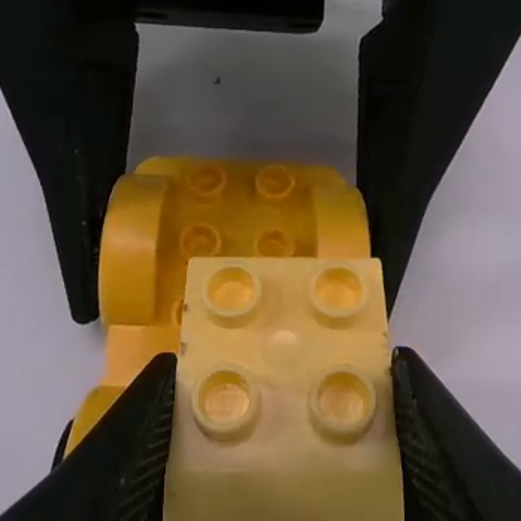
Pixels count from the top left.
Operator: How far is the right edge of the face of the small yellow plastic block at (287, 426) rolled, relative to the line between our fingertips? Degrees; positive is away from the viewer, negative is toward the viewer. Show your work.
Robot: Normal (right, down, forward): x=0.00, y=-0.46, z=-0.89
Line between the fingertips: x=1.00, y=-0.01, z=-0.04
Result: 2
